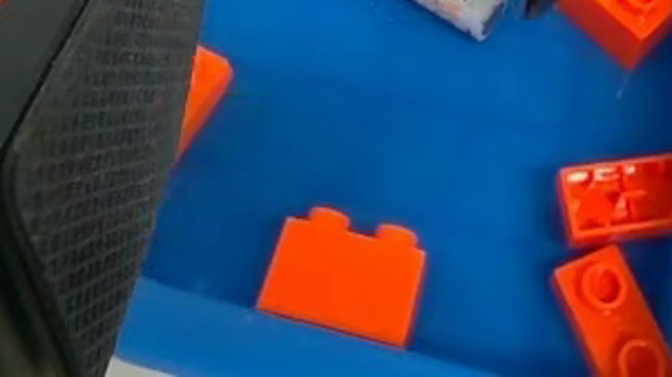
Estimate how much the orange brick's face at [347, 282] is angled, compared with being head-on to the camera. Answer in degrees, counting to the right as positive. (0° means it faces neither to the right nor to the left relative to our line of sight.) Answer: -2
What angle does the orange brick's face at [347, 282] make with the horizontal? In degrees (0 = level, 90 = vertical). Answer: 1 deg
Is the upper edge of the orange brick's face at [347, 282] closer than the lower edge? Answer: No
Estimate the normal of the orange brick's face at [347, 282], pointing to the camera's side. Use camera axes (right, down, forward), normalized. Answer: x=-0.04, y=-0.34, z=-0.94
